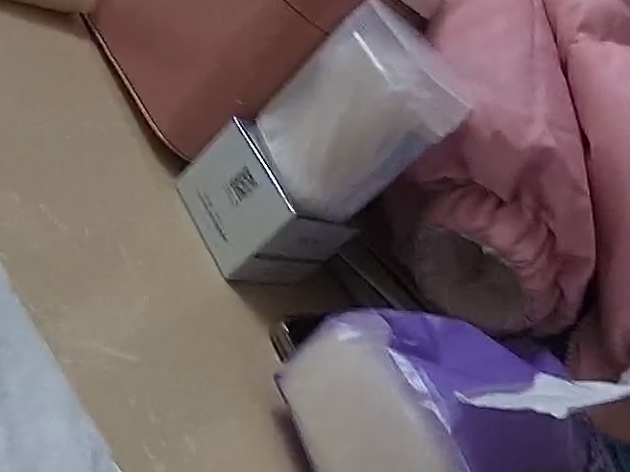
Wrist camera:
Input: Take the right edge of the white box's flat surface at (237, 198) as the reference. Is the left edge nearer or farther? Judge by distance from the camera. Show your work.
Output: Normal (right, down, forward): x=-0.54, y=-0.10, z=-0.84
Result: farther
